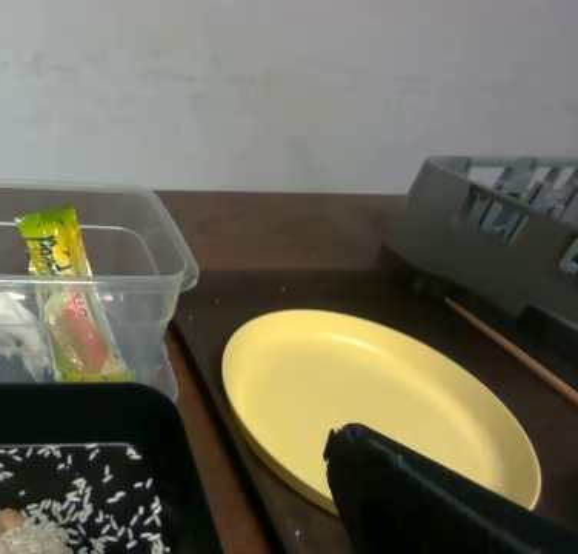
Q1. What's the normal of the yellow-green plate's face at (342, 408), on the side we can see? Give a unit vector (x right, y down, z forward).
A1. x=0.29, y=-0.83, z=-0.48

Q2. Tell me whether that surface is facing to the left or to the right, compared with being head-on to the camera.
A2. Right.

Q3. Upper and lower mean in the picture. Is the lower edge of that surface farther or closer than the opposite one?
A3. Closer.

